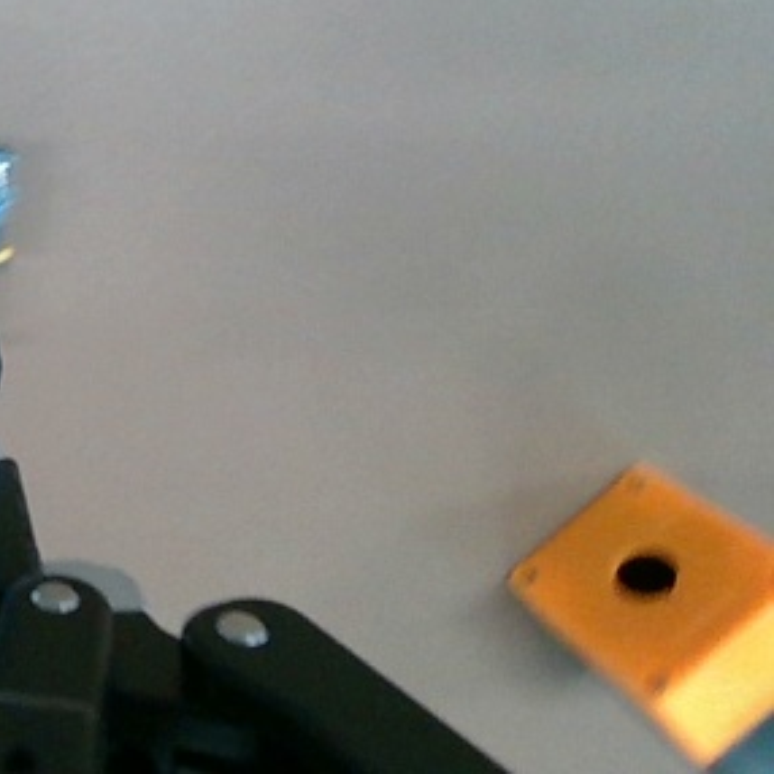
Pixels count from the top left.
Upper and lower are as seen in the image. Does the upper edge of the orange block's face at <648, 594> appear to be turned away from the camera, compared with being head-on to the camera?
Yes

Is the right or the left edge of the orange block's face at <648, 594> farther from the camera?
Left

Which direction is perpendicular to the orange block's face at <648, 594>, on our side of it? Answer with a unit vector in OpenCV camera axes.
[-0.50, -0.62, -0.60]

